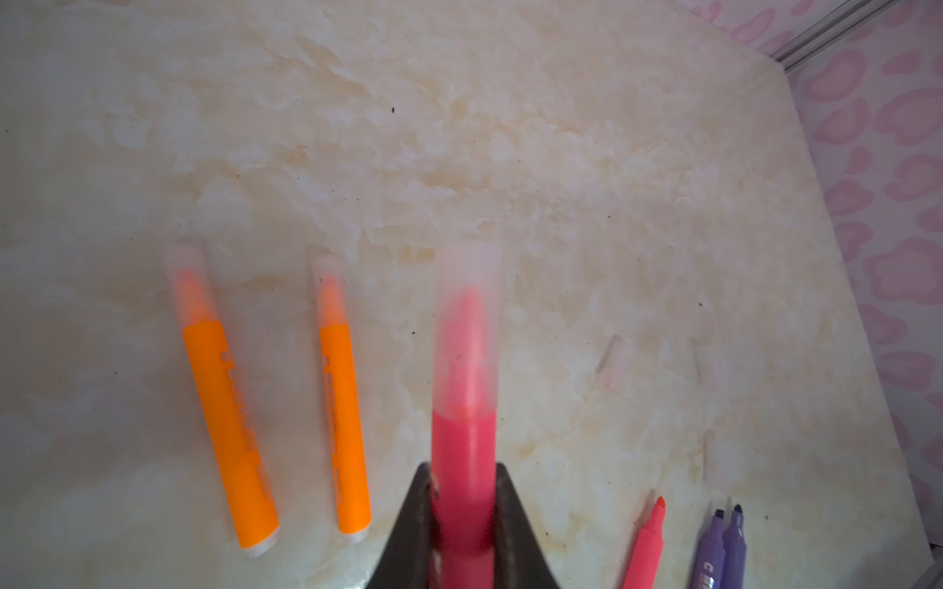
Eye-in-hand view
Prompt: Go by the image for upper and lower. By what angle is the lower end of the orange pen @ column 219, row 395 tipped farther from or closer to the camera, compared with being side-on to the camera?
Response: 5° closer to the camera

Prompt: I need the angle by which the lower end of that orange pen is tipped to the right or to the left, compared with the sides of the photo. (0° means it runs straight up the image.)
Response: 15° to the right

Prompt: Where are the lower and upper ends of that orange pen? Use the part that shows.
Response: column 261, row 554 and column 180, row 244

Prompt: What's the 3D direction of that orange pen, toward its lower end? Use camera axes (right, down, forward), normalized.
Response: (0.35, 0.93, -0.09)

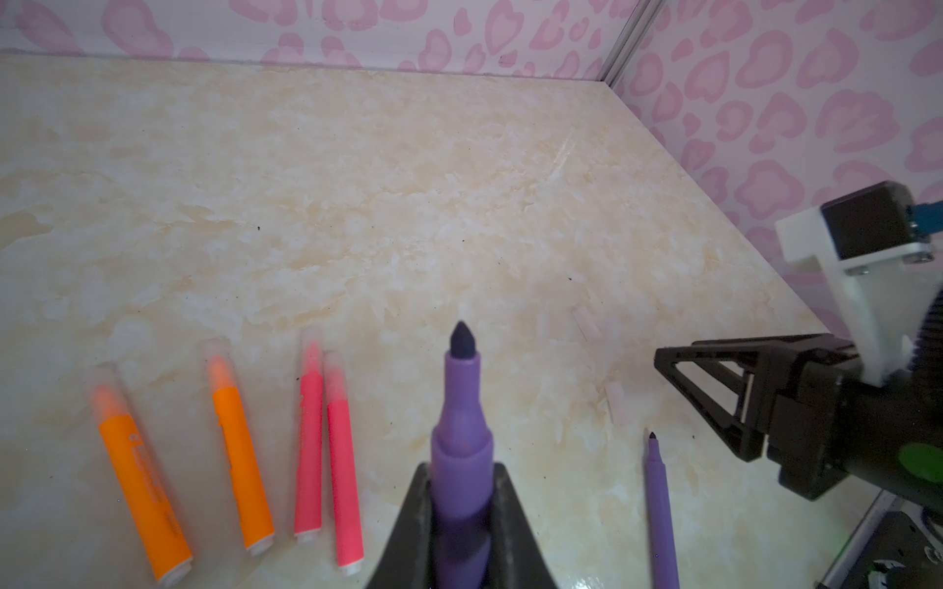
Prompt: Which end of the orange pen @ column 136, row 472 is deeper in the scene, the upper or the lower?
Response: The upper end

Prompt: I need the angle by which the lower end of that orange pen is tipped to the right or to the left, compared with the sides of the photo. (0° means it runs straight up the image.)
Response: 23° to the right

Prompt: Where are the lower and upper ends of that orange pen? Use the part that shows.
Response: column 181, row 578 and column 93, row 368

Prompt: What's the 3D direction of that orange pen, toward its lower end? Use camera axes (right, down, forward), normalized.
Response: (0.66, 0.71, -0.25)

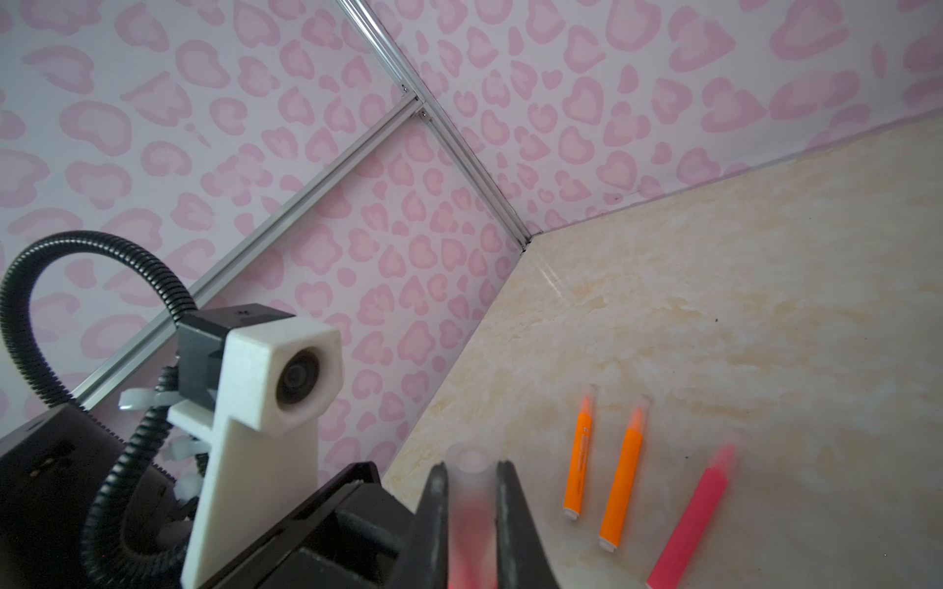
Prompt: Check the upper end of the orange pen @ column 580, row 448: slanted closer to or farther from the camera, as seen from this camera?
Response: Farther from the camera

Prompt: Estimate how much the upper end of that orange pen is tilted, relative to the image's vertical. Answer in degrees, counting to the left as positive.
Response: -8

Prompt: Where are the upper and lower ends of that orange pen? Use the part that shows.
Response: column 590, row 384 and column 570, row 519

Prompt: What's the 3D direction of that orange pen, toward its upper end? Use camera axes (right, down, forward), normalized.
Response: (0.36, -0.67, 0.65)

